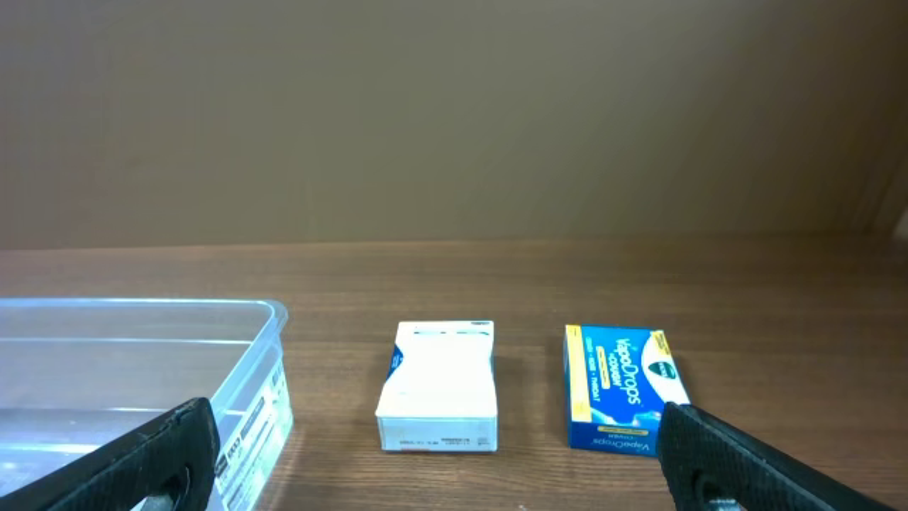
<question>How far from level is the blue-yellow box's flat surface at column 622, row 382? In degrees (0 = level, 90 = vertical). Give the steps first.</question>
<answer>Normal (right, down, forward): x=-0.06, y=-0.88, z=-0.47
Up: x=-0.03, y=-0.90, z=-0.44
Result: 2 deg</answer>
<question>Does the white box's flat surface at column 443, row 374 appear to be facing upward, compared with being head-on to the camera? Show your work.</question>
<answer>Normal (right, down, forward): x=-0.04, y=-0.89, z=-0.46
Result: yes</answer>
